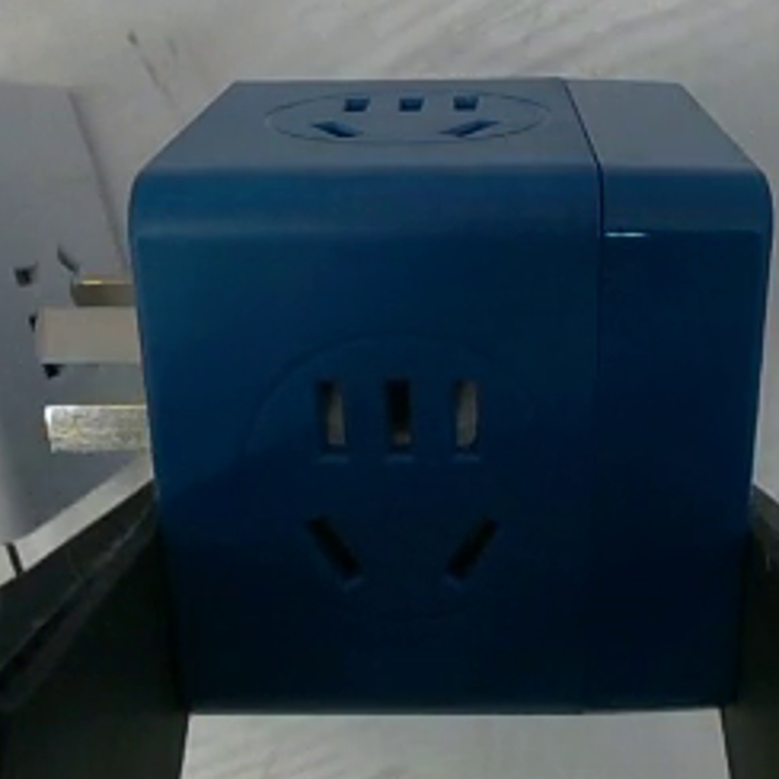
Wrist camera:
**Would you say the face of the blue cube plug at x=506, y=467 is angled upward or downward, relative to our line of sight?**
Downward.

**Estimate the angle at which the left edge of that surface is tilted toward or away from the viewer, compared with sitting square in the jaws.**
Away from the viewer by 1 deg.

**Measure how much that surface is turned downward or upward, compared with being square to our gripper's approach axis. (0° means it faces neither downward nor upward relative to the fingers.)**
Upward by 30 deg.

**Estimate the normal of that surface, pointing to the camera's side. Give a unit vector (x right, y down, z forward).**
[-0.07, 0.37, -0.93]

